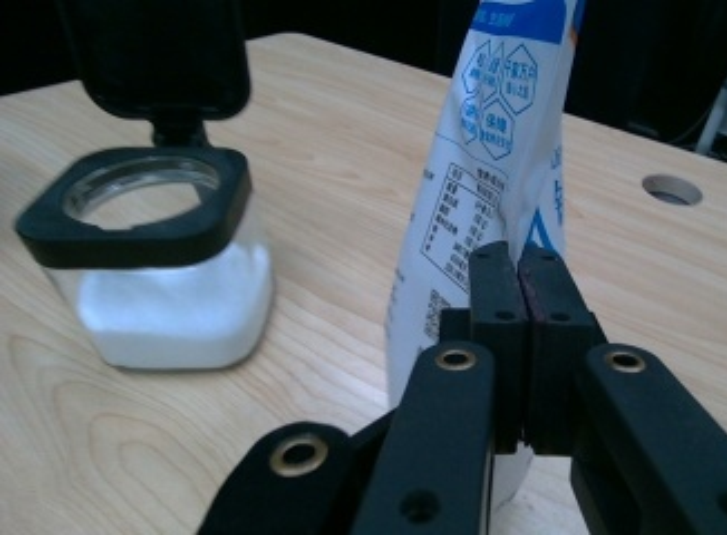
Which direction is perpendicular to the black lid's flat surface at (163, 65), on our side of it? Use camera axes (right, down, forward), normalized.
x=-0.01, y=0.52, z=-0.85
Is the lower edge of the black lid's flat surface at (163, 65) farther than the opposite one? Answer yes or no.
yes
